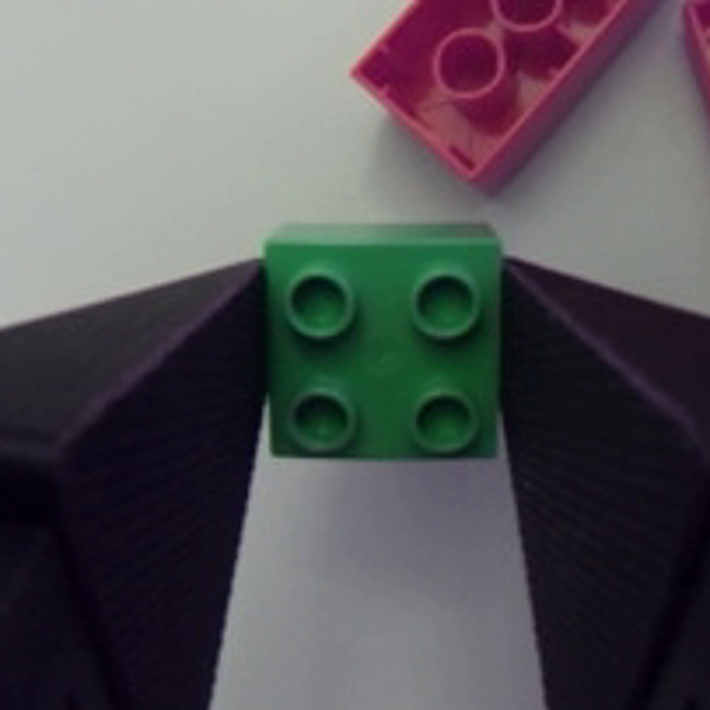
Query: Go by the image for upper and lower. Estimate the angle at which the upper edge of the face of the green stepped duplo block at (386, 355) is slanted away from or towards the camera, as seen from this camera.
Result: 17 degrees towards
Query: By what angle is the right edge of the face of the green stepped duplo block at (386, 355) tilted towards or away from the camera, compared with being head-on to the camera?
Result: 1 degree towards
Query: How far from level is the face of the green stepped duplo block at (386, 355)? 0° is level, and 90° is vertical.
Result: 21 degrees
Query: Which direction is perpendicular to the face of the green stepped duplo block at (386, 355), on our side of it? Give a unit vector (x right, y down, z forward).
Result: [-0.06, 0.29, -0.95]
